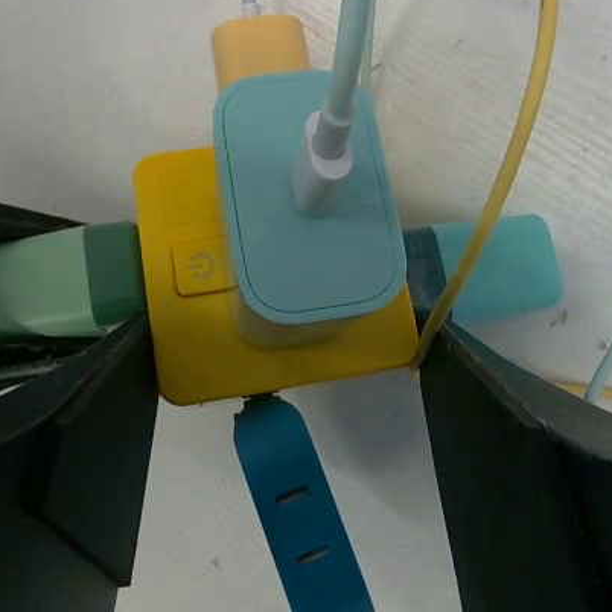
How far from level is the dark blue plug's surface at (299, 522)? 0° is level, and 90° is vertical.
26 degrees
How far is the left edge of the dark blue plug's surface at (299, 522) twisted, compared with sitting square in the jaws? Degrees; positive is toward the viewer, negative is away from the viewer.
2
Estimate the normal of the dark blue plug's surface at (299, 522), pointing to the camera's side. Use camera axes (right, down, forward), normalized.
(0.05, -0.12, -0.99)
